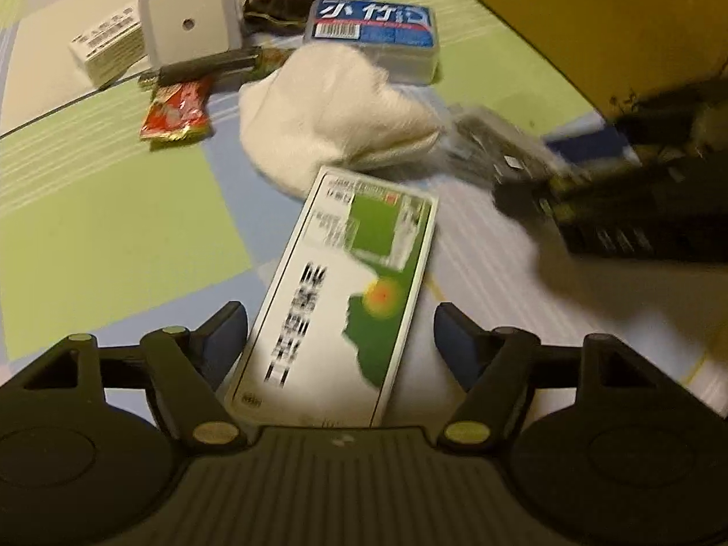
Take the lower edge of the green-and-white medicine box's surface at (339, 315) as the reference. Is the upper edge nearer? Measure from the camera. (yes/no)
no
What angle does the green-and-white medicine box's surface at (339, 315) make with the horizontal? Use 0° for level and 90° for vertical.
1 degree
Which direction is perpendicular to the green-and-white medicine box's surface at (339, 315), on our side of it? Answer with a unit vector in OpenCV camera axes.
x=0.07, y=-0.37, z=-0.93
